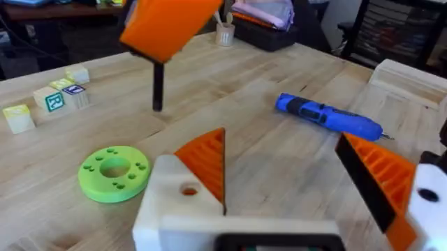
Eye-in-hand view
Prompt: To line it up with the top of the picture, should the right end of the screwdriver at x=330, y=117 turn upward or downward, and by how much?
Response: turn it upward by 19 degrees

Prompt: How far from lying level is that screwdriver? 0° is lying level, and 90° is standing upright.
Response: 2 degrees

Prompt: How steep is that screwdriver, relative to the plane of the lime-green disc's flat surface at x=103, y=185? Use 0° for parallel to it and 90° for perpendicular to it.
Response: 2 degrees

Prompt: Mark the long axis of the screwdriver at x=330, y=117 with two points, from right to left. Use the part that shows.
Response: x=393, y=138 and x=277, y=99

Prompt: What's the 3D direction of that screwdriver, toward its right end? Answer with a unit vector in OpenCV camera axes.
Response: x=0.87, y=0.36, z=-0.33

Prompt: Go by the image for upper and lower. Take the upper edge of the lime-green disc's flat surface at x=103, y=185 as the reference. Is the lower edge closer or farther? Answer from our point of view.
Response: closer

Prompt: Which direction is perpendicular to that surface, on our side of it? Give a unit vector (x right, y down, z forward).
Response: x=0.13, y=-0.79, z=-0.59

